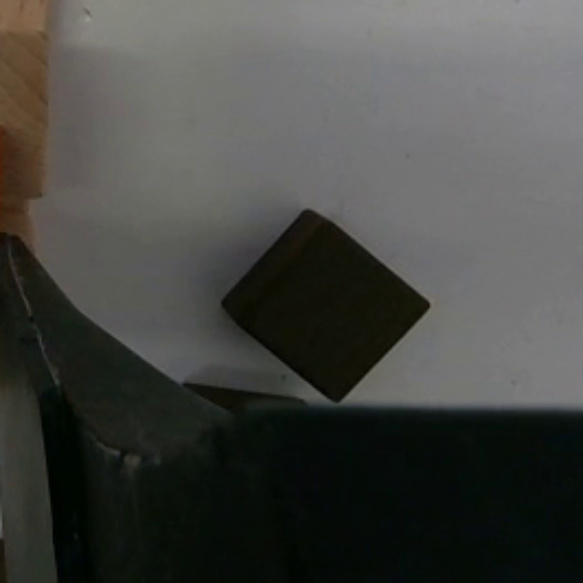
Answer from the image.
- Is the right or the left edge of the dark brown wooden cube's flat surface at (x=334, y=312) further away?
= right
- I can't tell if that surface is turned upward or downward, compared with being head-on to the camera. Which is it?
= down
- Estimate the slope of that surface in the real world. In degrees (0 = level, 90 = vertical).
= 1°
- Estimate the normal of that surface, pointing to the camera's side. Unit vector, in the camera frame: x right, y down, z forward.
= x=0.29, y=0.26, z=-0.92
